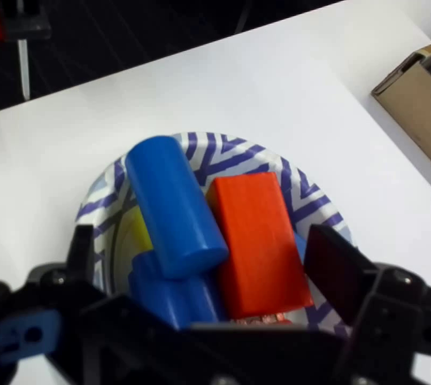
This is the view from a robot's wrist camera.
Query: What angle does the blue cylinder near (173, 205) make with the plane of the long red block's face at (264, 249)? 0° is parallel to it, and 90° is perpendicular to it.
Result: 5 degrees
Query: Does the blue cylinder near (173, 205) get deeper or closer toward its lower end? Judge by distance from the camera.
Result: closer
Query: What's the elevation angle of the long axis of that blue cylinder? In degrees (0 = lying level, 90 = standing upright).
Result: 8 degrees
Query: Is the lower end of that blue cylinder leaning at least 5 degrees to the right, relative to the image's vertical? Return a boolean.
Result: true
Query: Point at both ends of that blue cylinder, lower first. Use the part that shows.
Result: (198, 273) and (147, 138)
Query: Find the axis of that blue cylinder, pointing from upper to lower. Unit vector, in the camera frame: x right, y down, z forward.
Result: [0.36, 0.82, -0.43]
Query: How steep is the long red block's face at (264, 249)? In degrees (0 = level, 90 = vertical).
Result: 9 degrees
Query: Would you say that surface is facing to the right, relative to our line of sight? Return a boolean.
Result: true
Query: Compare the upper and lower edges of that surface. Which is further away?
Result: the upper edge
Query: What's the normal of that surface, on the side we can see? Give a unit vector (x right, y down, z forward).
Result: [0.23, -0.46, -0.86]
